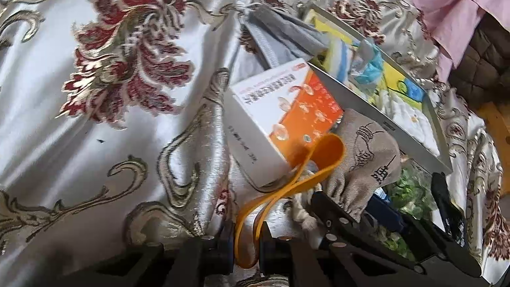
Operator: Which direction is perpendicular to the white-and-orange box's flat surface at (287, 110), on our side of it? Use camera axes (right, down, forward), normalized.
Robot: [0.56, -0.42, -0.72]
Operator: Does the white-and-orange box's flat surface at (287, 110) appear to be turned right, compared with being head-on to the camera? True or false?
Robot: True
